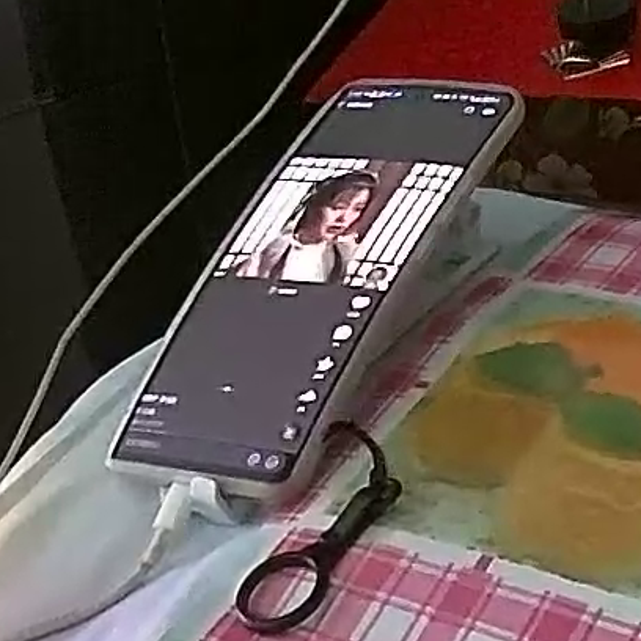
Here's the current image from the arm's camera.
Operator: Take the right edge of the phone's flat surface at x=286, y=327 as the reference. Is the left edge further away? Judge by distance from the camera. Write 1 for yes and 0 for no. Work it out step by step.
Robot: Normal (right, down, forward): (-0.36, -0.57, -0.74)
Result: 1
